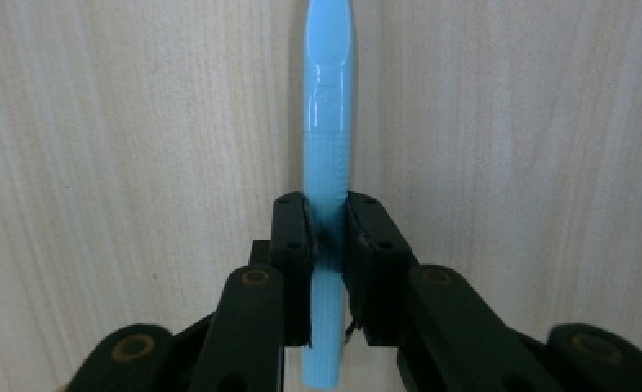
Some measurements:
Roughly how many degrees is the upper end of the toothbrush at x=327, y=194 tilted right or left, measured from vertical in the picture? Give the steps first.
Ends: upper x=325, y=0; lower x=329, y=388
Result: 1° left

